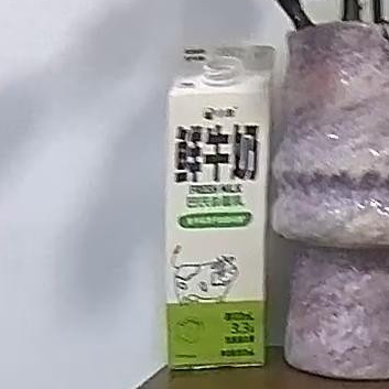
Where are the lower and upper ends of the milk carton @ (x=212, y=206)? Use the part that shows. (x=218, y=366) and (x=215, y=46)
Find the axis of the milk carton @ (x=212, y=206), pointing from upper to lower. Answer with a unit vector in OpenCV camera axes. (0.04, 1.00, 0.03)
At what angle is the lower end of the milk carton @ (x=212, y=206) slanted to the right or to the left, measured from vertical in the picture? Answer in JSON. {"direction": "right", "degrees": 1}
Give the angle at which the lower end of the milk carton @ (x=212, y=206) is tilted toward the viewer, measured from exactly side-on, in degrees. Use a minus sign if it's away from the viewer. -3
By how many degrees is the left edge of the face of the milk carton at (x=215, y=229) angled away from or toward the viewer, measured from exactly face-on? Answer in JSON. {"direction": "away", "degrees": 5}
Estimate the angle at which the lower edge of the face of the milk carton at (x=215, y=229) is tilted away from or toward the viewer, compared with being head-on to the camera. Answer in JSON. {"direction": "away", "degrees": 5}
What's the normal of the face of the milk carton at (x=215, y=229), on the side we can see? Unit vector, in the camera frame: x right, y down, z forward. (-0.12, 0.04, -0.99)
